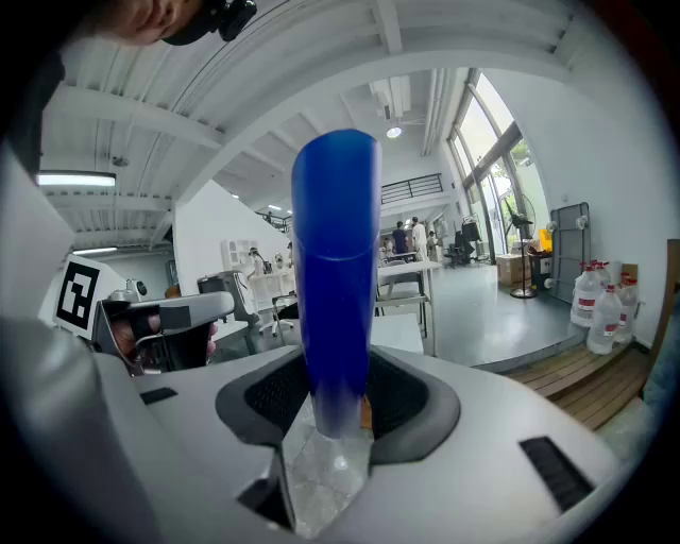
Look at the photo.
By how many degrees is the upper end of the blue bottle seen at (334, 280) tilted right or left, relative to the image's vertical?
right by 1 deg

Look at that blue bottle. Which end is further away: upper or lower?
lower

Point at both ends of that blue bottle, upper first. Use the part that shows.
(337, 129) and (334, 436)

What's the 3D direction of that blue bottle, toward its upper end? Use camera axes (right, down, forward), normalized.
[0.02, -0.96, -0.28]

